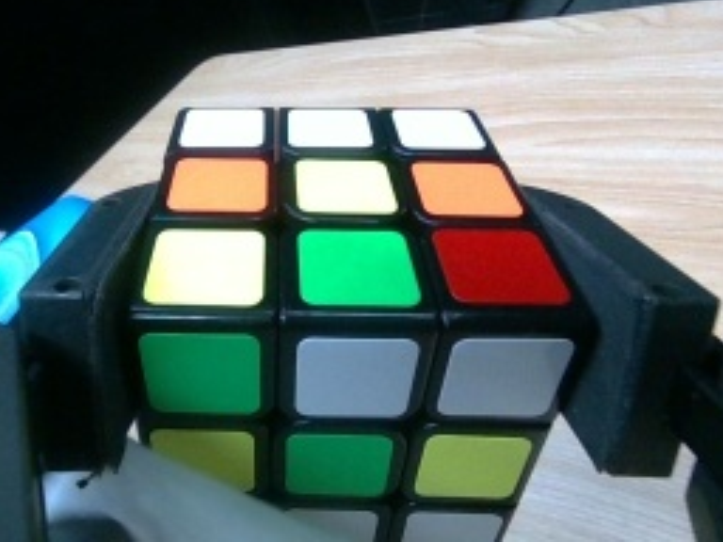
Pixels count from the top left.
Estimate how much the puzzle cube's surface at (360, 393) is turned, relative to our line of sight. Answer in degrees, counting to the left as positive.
-10

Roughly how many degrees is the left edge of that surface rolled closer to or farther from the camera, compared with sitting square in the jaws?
closer by 1 degree

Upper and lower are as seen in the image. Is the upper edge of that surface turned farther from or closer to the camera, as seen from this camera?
closer

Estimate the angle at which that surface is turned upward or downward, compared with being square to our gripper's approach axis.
down by 12 degrees

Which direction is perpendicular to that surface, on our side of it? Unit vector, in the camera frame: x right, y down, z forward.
[0.13, 0.58, -0.80]

